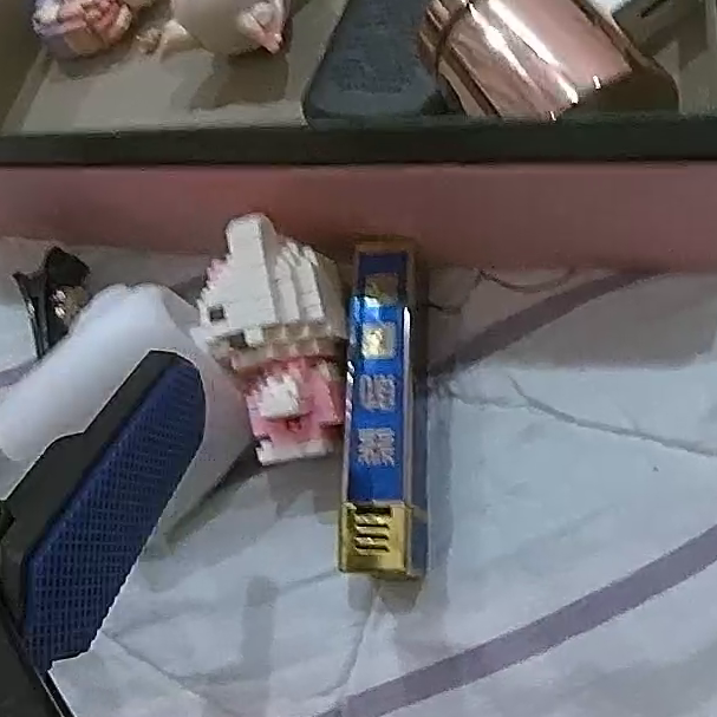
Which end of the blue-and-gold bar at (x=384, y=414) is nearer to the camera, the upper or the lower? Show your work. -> Ends: lower (x=388, y=581); upper (x=384, y=245)
Axis, upper to lower (right, down, forward): x=-0.02, y=0.95, z=-0.30
Result: the lower end
